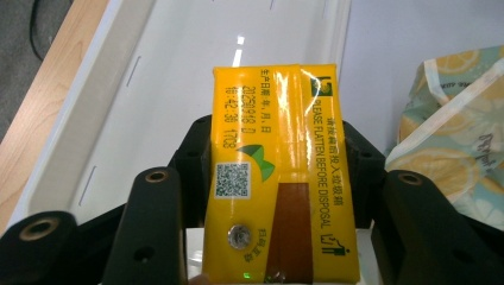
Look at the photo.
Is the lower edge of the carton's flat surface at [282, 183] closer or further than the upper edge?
Closer
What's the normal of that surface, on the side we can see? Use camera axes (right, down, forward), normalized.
x=-0.04, y=-0.31, z=-0.95
